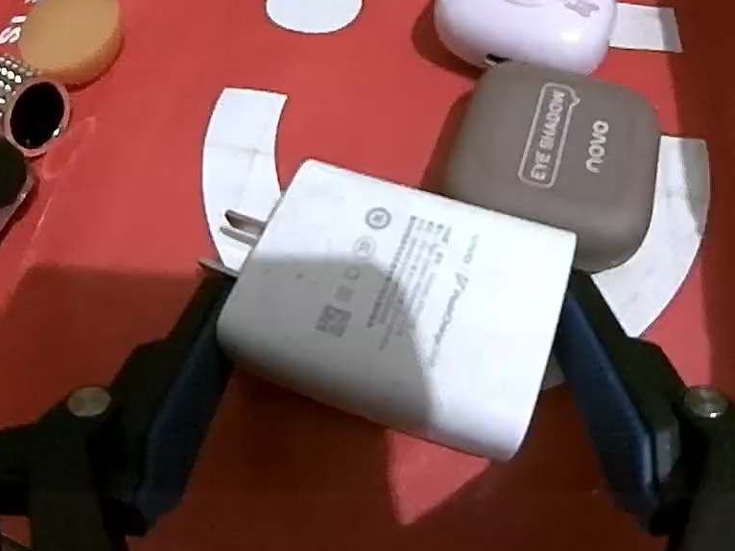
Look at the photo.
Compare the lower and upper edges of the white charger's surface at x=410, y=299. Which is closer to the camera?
Lower
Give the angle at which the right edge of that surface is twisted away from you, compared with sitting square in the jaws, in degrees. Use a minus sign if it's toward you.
-3
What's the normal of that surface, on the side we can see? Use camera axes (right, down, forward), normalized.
x=-0.09, y=-0.41, z=-0.91
